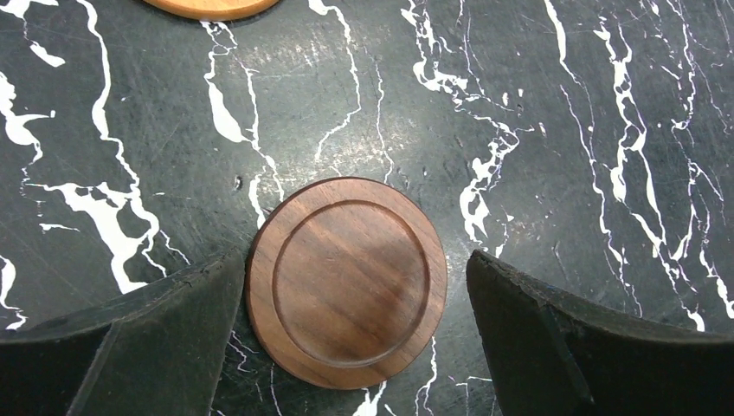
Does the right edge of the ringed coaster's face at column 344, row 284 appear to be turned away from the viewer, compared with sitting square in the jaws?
yep
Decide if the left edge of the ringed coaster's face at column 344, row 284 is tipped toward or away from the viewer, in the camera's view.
toward the viewer
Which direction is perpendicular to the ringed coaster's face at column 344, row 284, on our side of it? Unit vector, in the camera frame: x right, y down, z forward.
x=0.34, y=-0.11, z=-0.93
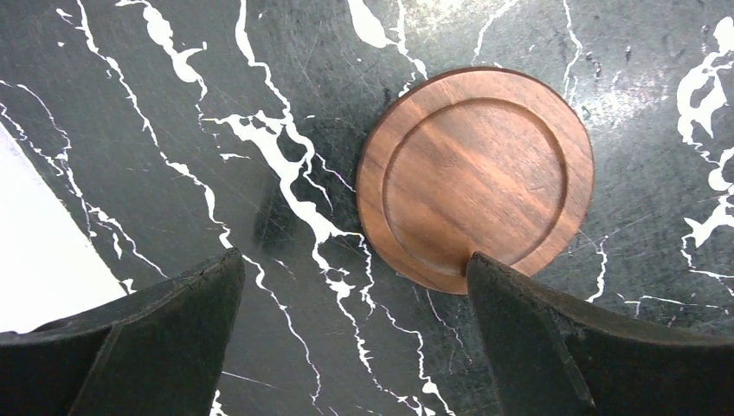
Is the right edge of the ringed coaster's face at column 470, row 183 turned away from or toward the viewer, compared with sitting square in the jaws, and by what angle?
2 deg toward the viewer
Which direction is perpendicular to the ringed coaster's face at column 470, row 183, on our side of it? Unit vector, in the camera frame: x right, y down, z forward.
x=-0.02, y=0.31, z=-0.95
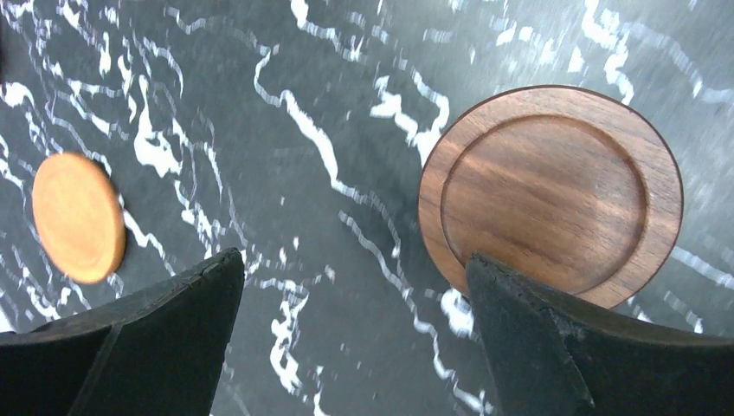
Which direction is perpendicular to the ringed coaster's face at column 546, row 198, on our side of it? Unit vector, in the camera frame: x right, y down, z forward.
x=-0.35, y=0.21, z=-0.92
